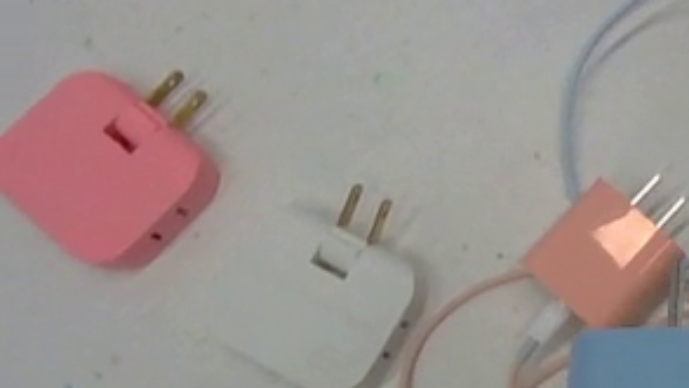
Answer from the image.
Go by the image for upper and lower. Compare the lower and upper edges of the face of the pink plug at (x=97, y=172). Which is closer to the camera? the lower edge
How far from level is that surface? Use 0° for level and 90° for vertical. 2 deg
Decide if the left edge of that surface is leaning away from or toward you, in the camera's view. away from me
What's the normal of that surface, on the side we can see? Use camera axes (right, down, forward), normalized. x=-0.33, y=-0.28, z=-0.90
